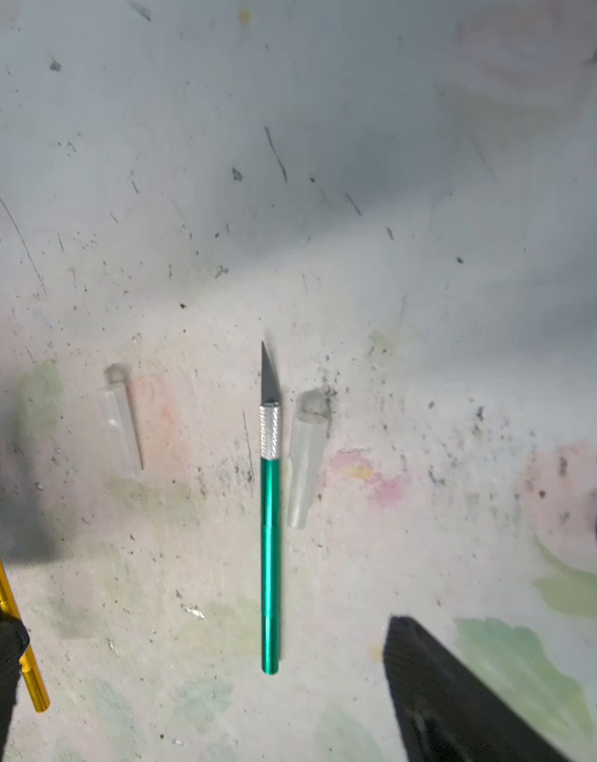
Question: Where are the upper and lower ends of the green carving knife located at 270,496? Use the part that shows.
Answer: 270,343 and 271,675

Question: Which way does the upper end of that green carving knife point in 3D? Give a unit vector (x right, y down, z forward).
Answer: x=0.01, y=-0.98, z=-0.17

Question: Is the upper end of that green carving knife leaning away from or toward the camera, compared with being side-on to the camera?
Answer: Toward

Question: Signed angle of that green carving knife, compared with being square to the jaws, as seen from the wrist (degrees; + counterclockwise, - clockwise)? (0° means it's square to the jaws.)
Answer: 3

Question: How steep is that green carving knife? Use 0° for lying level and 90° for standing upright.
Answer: 1°

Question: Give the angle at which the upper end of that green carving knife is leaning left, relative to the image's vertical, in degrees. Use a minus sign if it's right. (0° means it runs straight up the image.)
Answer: 0

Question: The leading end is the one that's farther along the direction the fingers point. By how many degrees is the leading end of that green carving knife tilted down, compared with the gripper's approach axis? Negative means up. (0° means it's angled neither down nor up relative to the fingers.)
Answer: -75

